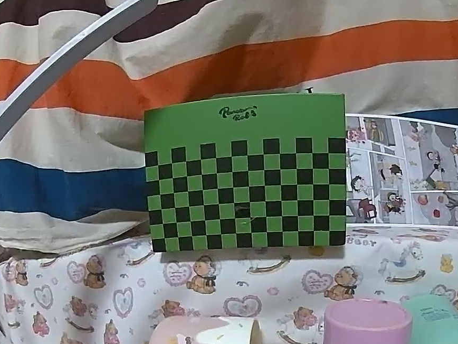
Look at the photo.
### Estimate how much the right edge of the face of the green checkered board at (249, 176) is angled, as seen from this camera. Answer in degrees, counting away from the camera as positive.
-7

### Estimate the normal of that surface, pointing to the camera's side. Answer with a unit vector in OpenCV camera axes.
(-0.18, 0.00, -0.98)

